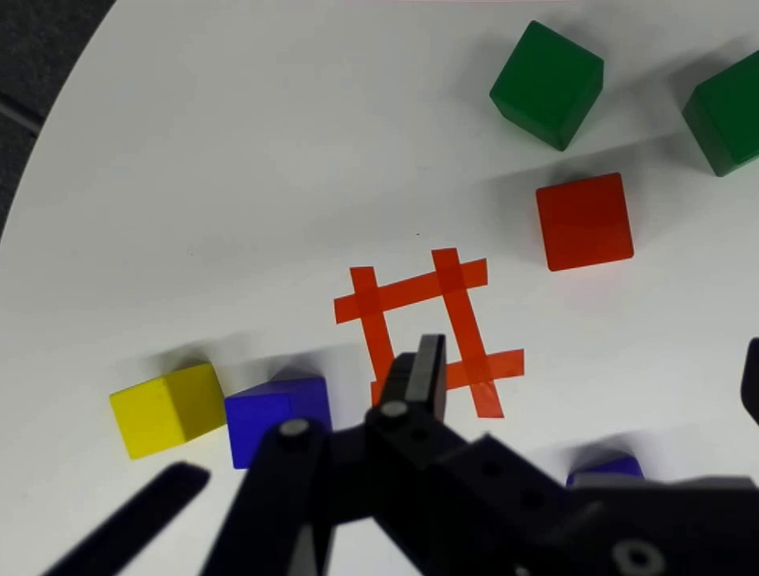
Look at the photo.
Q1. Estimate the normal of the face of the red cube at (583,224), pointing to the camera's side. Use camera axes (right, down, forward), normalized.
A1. x=-0.39, y=0.08, z=-0.92

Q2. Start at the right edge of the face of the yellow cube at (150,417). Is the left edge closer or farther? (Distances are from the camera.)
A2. farther

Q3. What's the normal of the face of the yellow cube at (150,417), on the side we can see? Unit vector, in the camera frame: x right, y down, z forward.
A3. x=-0.36, y=0.06, z=-0.93

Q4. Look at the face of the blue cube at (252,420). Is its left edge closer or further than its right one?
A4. further

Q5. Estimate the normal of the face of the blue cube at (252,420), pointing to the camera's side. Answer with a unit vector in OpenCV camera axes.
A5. x=-0.36, y=0.06, z=-0.93

